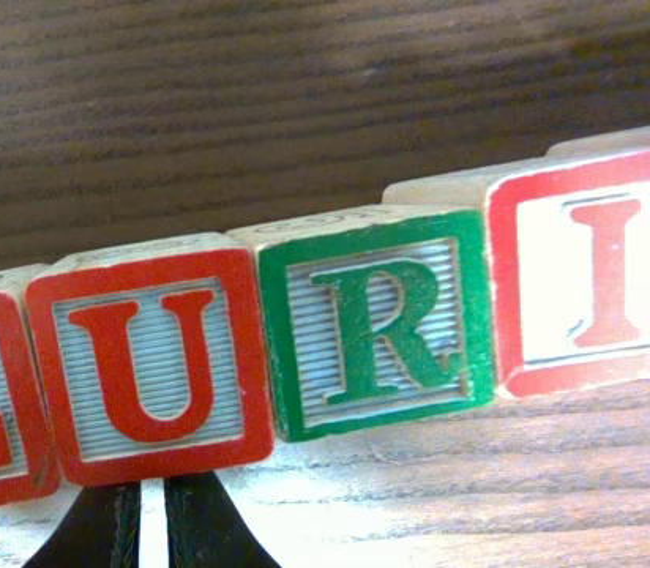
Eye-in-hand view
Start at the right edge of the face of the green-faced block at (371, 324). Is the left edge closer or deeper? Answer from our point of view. Closer.
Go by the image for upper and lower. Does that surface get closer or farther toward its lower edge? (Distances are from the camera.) Farther.
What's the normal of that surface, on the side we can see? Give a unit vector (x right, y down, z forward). x=0.32, y=0.16, z=-0.93
